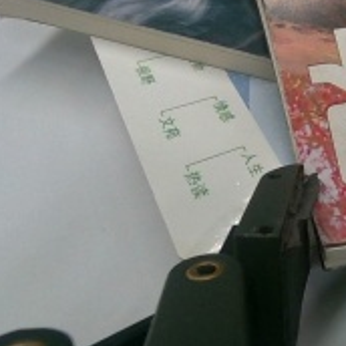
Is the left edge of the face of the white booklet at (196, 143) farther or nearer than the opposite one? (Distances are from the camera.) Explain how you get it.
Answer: Normal (right, down, forward): [-0.23, -0.59, -0.78]
Result: Farther.
